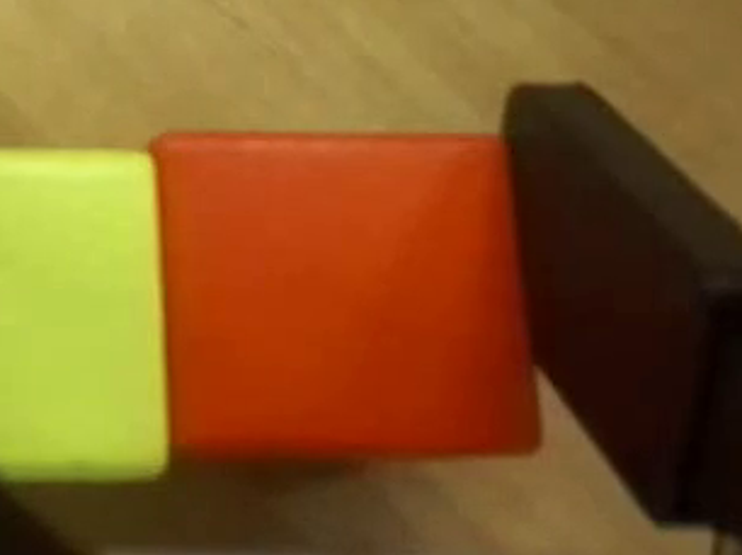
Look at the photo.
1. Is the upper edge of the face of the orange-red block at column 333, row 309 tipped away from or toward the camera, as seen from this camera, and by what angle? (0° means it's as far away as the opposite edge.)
1 degree away
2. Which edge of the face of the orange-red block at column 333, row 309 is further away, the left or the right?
right
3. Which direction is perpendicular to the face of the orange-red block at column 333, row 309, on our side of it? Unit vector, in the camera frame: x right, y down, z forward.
x=0.30, y=-0.03, z=-0.95
